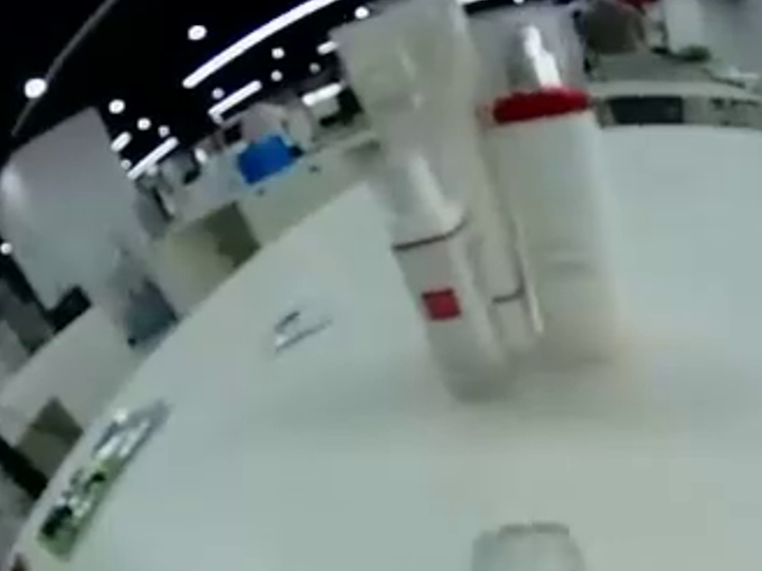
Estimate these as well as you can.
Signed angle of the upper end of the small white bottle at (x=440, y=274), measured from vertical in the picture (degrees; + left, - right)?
18
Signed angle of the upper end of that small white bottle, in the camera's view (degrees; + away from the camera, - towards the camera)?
-17
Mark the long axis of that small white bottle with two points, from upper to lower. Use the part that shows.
(x=400, y=152) and (x=480, y=399)
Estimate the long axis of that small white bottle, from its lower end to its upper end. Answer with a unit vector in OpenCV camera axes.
[-0.35, -0.90, -0.25]
